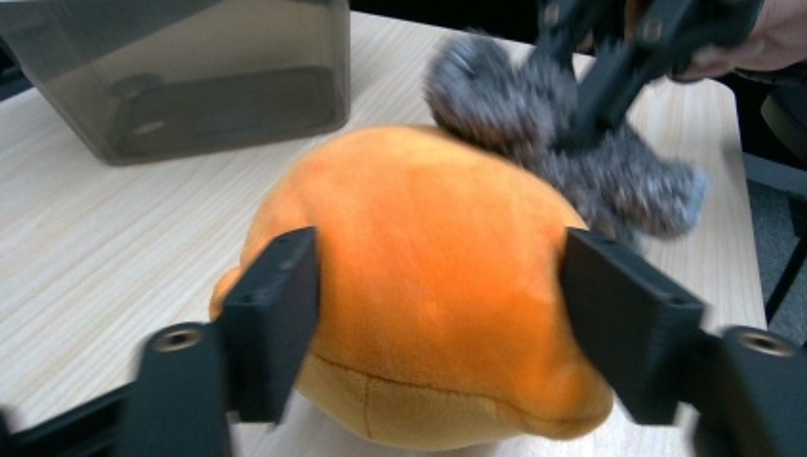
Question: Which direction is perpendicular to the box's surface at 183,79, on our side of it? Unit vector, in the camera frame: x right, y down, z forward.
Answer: [0.26, 0.74, -0.62]

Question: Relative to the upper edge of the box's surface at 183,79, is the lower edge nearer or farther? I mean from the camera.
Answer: Farther.

